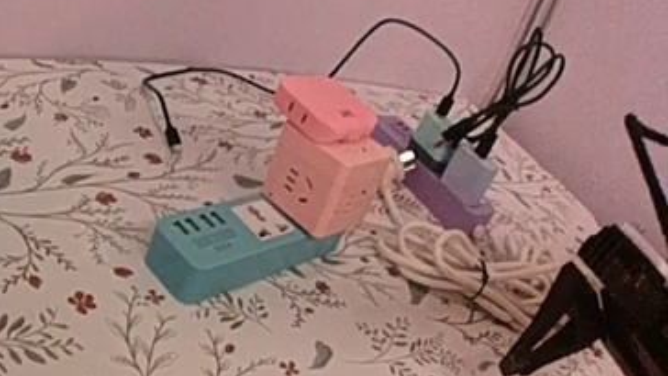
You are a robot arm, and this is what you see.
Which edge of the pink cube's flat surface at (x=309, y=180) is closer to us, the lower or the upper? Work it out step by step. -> Normal (right, down, forward): x=-0.59, y=0.17, z=-0.79
Result: The upper edge
